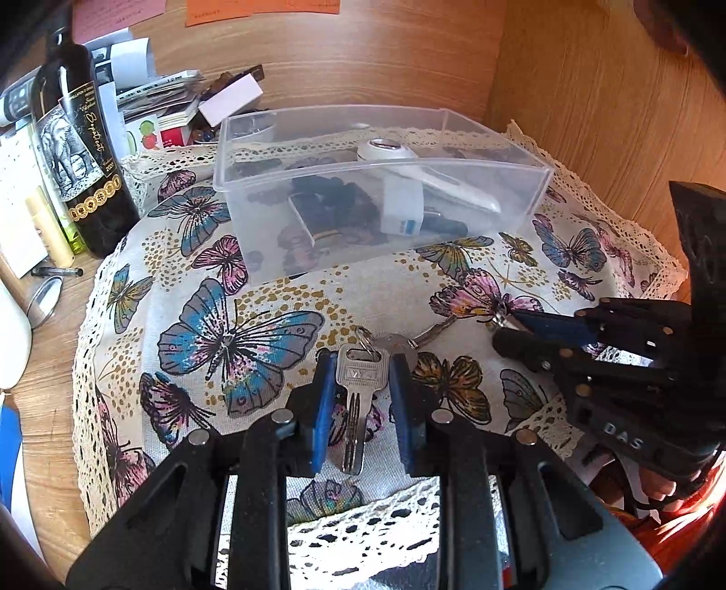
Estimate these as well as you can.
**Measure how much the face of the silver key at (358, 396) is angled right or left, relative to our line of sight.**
2 deg right.

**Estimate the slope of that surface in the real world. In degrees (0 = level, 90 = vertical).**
6 deg.

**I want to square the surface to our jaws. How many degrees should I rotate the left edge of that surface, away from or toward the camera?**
Turn it 2 deg away from the camera.

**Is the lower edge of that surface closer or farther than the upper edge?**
Closer.

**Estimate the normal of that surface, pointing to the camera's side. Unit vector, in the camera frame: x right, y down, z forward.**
x=0.05, y=-0.56, z=-0.83

